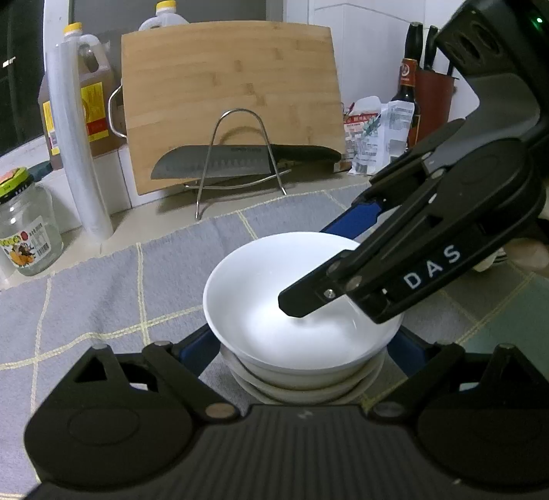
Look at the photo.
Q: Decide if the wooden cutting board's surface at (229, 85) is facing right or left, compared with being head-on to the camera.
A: Right
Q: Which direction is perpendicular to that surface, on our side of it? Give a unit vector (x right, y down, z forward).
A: x=0.39, y=0.25, z=-0.88
